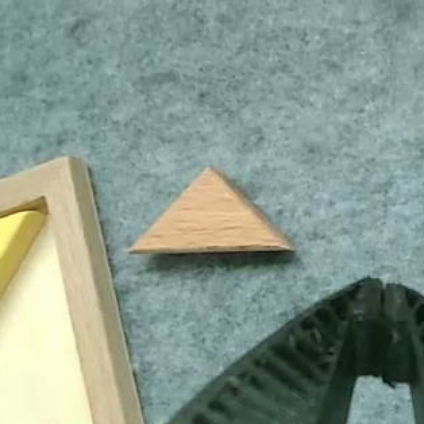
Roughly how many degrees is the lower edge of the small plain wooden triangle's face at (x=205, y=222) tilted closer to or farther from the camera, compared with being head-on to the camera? 6° closer to the camera
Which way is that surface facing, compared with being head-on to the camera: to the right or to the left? To the left
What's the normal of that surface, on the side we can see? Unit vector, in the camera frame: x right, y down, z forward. x=-0.42, y=-0.12, z=-0.90
